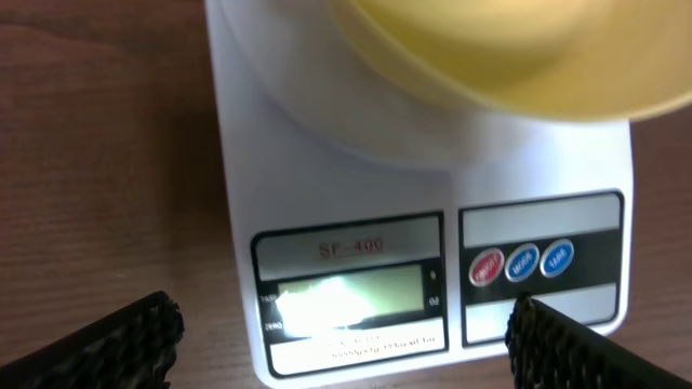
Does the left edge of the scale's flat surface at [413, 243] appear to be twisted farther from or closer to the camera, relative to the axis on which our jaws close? closer to the camera
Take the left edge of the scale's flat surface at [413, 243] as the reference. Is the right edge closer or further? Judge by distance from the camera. further
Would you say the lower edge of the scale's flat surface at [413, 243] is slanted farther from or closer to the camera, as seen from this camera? farther from the camera
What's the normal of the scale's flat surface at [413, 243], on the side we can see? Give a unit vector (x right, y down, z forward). (0.13, 0.15, -0.98)
